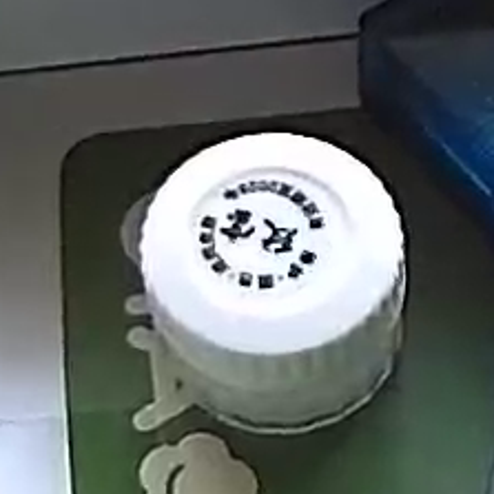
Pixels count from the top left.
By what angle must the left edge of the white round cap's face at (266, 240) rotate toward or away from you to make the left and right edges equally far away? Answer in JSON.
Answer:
{"turn": "toward", "degrees": 4}
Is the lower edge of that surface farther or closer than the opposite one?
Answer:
closer
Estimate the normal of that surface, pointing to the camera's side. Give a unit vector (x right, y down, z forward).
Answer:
[-0.08, -0.51, -0.86]
